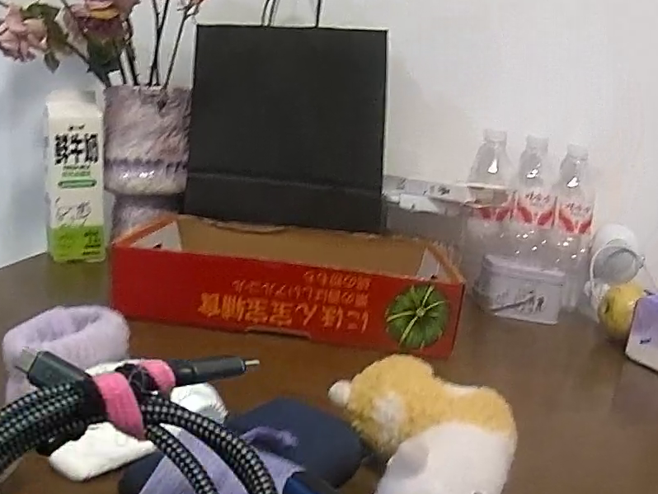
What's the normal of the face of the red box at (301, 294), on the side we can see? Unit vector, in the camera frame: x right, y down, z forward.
(-0.02, 0.21, -0.98)
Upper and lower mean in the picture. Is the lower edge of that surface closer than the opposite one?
no
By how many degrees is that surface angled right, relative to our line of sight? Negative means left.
-4
